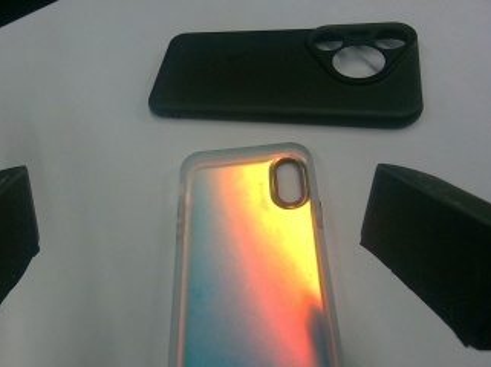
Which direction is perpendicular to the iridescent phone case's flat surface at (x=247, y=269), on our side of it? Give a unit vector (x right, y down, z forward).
x=-0.08, y=-0.49, z=-0.87
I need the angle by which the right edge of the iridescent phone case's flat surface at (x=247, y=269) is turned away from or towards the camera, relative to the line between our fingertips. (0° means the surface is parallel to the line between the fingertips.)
towards the camera by 15°
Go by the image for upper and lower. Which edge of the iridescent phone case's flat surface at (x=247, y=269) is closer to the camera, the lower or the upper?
the lower edge
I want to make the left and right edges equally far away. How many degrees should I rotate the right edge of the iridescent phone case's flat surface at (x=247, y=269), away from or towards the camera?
turn it away from the camera by 4°
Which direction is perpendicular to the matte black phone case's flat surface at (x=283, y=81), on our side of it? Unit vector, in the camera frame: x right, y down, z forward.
x=-0.09, y=-0.47, z=-0.88
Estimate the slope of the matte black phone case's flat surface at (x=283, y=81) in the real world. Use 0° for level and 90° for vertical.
2°
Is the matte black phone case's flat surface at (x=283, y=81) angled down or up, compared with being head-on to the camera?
up
